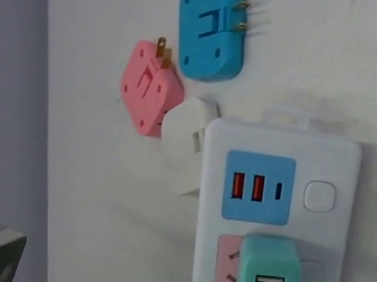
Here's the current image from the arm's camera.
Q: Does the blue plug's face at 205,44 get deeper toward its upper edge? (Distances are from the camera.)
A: Yes.
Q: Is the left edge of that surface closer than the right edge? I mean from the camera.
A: No.
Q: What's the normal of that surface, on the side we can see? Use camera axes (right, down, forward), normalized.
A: [-0.81, -0.09, -0.58]
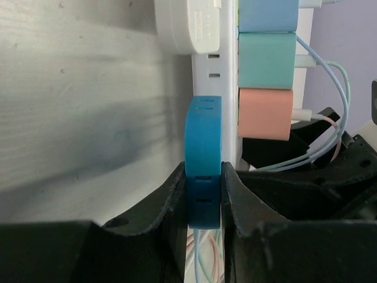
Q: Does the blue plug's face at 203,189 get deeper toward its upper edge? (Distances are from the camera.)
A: No.
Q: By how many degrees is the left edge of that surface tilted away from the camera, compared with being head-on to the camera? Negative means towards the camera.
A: 1
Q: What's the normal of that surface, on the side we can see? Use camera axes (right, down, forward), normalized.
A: [-0.07, 0.28, -0.96]
